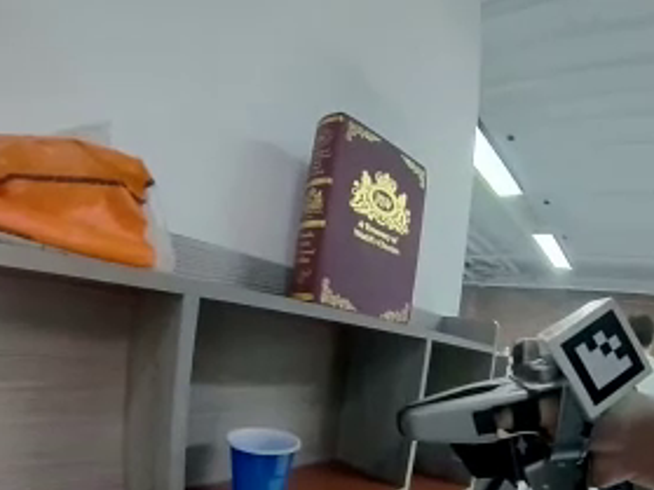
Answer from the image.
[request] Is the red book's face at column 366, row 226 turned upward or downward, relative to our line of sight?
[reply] upward
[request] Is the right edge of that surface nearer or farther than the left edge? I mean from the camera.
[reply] farther
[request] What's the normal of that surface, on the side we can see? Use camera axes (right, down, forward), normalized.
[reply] x=0.60, y=-0.14, z=-0.79
